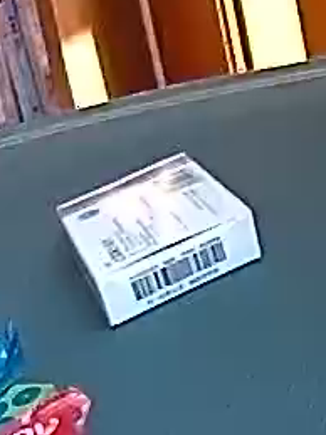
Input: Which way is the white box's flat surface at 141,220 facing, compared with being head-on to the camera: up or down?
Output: Up.
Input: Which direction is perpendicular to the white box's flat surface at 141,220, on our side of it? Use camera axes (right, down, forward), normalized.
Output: (-0.30, -0.89, -0.35)
